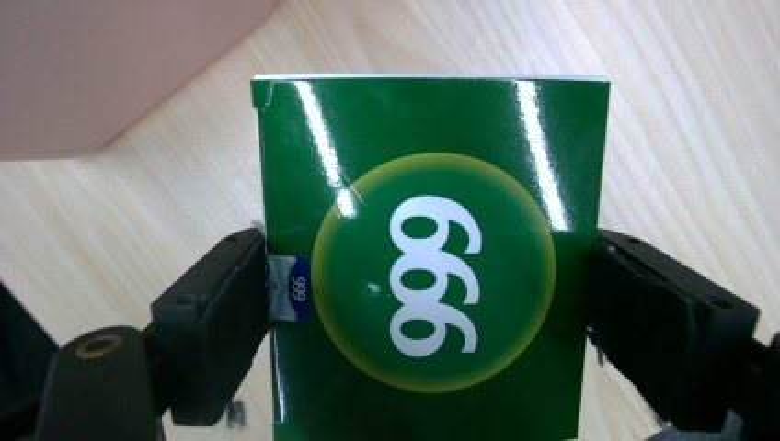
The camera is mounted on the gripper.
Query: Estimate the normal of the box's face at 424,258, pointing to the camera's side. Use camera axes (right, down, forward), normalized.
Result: [-0.02, 0.17, -0.98]
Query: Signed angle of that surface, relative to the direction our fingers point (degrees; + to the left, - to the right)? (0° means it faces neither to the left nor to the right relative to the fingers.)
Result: 2
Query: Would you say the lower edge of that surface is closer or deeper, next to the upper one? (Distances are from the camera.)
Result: deeper
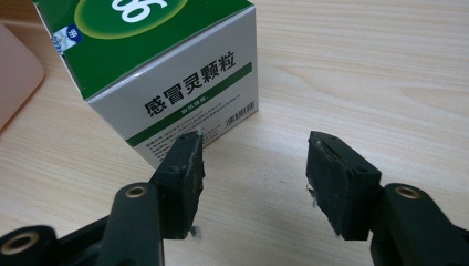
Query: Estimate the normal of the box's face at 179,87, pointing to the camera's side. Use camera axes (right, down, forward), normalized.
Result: [0.60, 0.66, -0.45]
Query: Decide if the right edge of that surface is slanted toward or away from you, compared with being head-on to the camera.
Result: away
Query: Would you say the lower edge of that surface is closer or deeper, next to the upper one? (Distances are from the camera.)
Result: deeper
